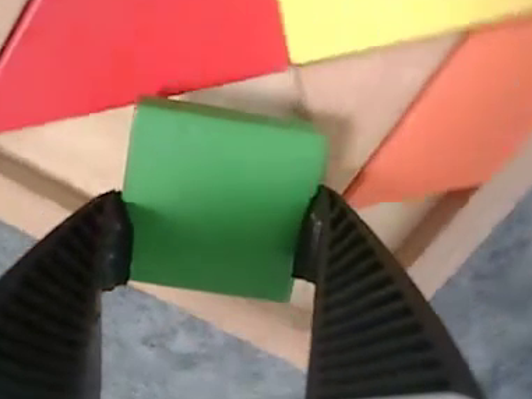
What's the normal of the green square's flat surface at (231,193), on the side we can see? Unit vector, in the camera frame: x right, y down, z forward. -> (0.16, 0.30, -0.94)
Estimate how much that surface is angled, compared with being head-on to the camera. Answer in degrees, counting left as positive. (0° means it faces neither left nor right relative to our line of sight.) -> -7
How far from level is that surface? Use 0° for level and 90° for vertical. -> 11 deg
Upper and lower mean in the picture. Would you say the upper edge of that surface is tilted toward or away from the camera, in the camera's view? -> toward the camera
